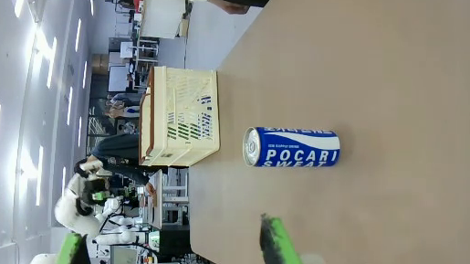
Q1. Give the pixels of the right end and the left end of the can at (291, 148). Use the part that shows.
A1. (340, 150) and (243, 146)

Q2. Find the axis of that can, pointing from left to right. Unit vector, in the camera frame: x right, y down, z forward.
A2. (0.95, 0.04, 0.32)

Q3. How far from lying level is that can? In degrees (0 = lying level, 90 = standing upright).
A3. 87°

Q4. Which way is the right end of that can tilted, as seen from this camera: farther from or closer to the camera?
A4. farther

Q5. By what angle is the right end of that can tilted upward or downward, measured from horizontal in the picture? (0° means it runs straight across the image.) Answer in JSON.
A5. {"direction": "down", "degrees": 2}

